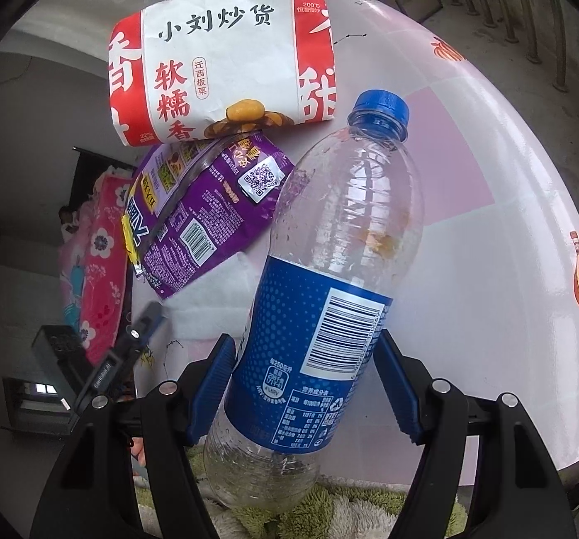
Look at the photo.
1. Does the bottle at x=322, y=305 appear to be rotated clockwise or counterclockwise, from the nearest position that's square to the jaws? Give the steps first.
Ends: upper x=391, y=93; lower x=237, y=510
Axis, lower to upper (right, down, forward): [0.34, -0.94, -0.01]
Fingers: [0.05, -0.24, 0.97]
Result: clockwise
